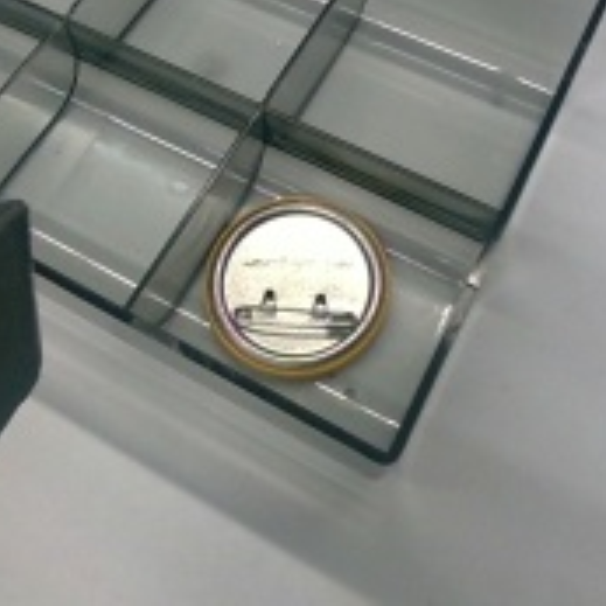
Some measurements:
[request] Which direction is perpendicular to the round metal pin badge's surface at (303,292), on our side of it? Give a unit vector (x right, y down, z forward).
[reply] x=-0.01, y=-0.33, z=-0.94
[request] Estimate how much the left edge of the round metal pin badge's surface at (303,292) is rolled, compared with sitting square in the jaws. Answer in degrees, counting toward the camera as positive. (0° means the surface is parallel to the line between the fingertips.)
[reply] -1
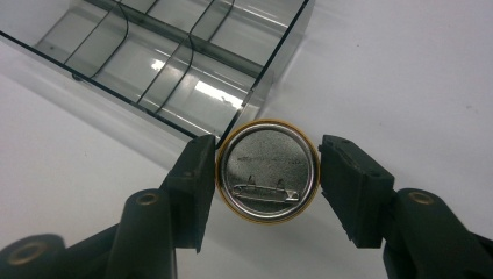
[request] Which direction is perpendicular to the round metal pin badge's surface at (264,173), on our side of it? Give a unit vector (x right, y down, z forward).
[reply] x=-0.10, y=-0.16, z=-0.98
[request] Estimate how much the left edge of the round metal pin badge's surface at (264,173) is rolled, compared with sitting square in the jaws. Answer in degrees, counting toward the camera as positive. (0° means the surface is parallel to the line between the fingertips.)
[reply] -6
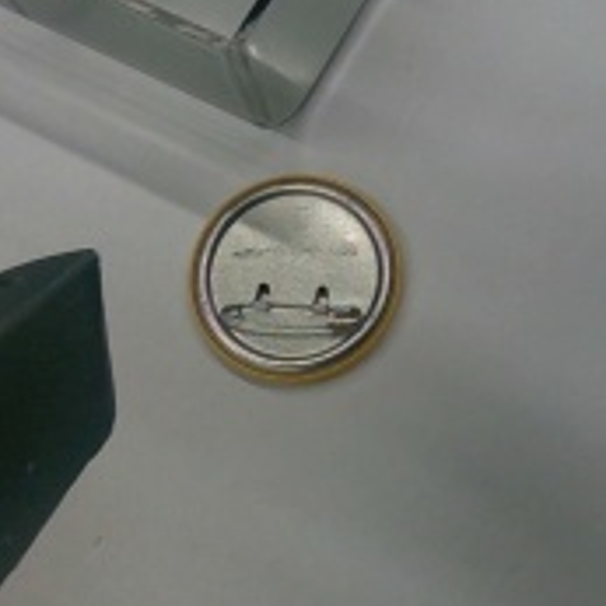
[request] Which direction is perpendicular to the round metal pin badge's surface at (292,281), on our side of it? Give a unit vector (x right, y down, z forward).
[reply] x=-0.13, y=-0.23, z=-0.96
